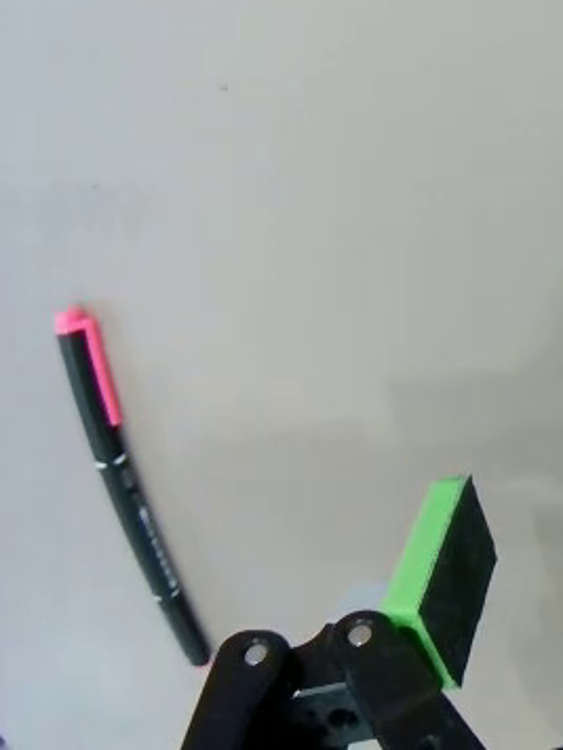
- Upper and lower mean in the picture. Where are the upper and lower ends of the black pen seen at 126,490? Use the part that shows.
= 72,308 and 202,665
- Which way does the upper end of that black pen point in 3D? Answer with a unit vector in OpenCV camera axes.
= (-0.20, -0.92, -0.34)
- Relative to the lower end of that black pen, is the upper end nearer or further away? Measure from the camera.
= nearer
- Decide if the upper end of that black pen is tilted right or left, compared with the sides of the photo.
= left
